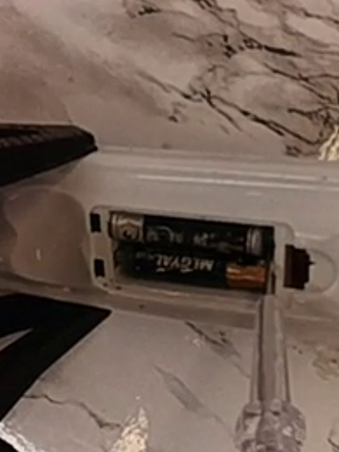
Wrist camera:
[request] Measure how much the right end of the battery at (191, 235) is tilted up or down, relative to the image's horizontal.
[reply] 7° down
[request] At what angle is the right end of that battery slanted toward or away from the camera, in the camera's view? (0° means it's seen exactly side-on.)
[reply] 18° toward
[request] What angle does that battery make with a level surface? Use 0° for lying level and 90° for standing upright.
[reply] 14°
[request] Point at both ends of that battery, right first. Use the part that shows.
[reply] (274, 244) and (107, 225)
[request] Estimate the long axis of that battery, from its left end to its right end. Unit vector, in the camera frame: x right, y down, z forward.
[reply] [0.94, 0.11, -0.33]
